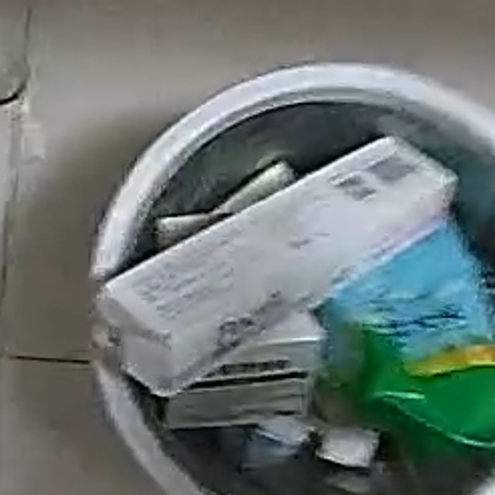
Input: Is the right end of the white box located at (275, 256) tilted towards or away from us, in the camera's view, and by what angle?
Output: Away by 39°.
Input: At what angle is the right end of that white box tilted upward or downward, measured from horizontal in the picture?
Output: Up by 31°.
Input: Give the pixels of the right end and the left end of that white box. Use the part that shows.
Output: (441, 158) and (108, 356)
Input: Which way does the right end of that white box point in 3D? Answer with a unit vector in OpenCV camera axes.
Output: [0.69, -0.40, 0.60]
